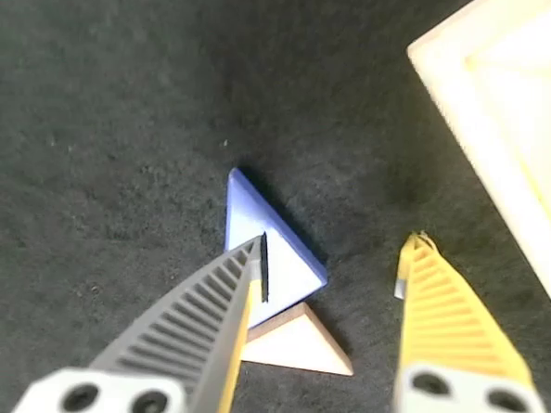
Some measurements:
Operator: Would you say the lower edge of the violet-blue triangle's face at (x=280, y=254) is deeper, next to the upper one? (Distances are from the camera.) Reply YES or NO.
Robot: YES
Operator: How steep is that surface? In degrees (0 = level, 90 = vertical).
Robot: 1°.
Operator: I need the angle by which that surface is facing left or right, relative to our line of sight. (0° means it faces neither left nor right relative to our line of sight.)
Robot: 3° left.
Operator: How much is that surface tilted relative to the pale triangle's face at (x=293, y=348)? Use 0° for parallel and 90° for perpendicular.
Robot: 4°.
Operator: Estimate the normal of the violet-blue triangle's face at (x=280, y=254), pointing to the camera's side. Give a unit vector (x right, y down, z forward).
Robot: x=-0.06, y=0.43, z=-0.90
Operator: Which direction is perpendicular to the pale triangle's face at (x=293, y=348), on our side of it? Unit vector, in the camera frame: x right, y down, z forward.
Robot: x=0.00, y=0.46, z=-0.89
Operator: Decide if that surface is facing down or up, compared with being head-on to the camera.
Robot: Down.
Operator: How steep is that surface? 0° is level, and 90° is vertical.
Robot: 3°.
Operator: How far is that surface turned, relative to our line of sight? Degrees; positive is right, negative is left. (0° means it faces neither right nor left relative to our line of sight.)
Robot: 3
